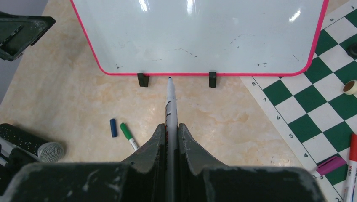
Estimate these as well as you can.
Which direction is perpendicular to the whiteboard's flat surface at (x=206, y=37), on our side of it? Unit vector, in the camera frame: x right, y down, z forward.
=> x=-0.30, y=0.57, z=-0.76
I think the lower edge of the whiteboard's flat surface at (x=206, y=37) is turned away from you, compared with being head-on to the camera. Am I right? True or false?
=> true
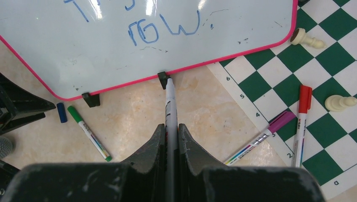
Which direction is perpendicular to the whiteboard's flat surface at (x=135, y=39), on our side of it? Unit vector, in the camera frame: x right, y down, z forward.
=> x=-0.02, y=0.64, z=-0.77
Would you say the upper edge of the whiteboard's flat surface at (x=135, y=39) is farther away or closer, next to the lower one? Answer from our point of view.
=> closer
